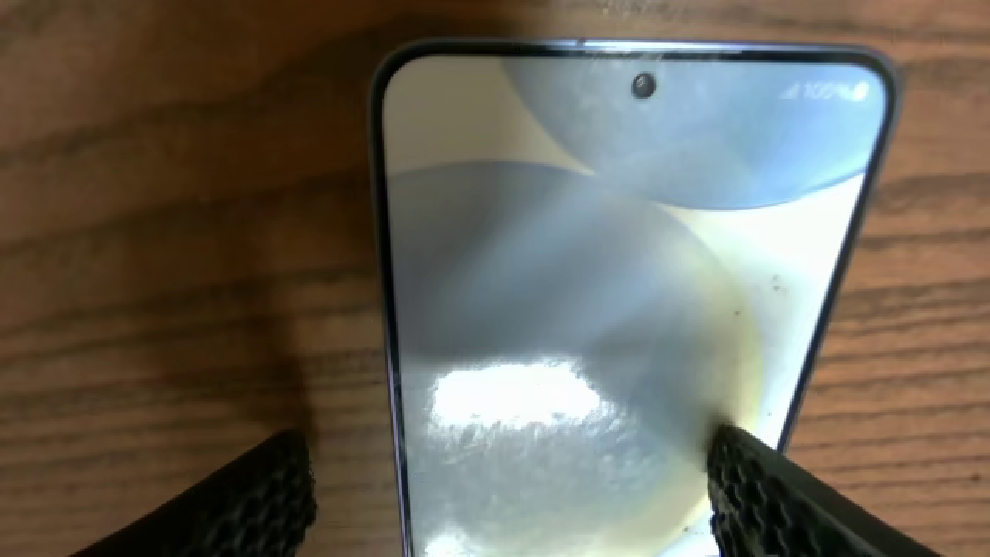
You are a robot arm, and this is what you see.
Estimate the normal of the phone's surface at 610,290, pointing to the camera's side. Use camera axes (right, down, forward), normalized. (0.04, 0.39, -0.92)
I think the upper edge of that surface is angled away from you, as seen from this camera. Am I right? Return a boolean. False
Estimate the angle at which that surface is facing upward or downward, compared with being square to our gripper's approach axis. Upward by 3 deg.
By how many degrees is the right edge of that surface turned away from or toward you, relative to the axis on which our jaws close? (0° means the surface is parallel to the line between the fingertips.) Away from me by 3 deg.
